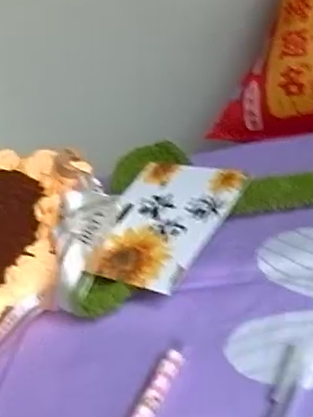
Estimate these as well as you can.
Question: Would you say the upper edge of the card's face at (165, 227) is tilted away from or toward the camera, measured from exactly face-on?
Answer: Away

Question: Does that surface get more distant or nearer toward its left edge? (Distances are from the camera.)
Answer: More distant

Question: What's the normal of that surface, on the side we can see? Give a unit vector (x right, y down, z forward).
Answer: [-0.34, -0.72, -0.60]

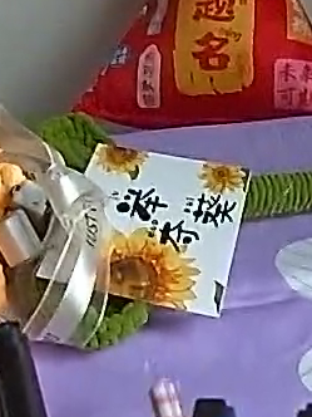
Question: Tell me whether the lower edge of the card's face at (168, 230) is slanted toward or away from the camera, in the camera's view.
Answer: Toward

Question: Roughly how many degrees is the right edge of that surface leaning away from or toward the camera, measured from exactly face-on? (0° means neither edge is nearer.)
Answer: Away by 5 degrees

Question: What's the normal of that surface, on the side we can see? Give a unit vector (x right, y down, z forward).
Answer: [0.06, -0.74, -0.67]

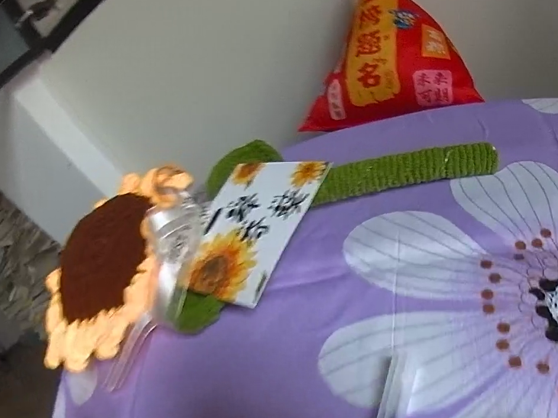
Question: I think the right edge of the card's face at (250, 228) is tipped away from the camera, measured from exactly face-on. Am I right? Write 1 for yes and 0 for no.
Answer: 0

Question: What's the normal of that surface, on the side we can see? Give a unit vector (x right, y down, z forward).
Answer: [-0.45, -0.62, -0.65]

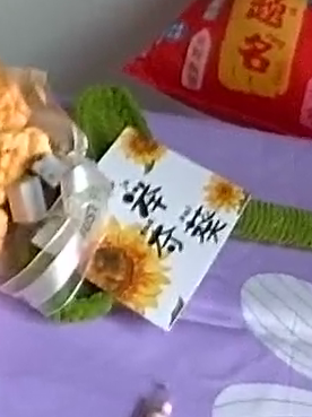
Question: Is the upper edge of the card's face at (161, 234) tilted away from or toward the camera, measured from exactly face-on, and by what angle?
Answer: Away by 35 degrees

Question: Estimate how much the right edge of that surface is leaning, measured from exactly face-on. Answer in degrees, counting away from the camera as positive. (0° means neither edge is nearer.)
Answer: 16

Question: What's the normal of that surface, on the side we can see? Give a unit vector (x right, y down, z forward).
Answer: [0.21, -0.59, -0.78]

